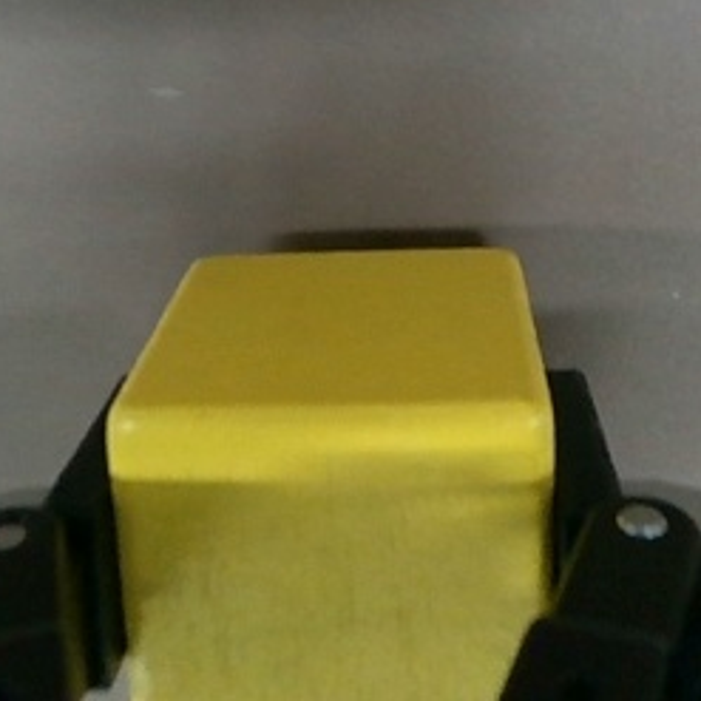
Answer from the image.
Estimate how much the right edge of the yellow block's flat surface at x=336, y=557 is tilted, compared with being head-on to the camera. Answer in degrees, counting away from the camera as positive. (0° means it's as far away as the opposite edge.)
-6

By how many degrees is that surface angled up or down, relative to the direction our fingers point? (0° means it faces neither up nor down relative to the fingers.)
Down by 2 deg

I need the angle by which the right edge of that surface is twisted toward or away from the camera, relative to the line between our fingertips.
Toward by 2 deg

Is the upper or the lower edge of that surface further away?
Lower

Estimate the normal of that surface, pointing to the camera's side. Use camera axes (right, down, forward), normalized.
(-0.08, 0.43, -0.90)

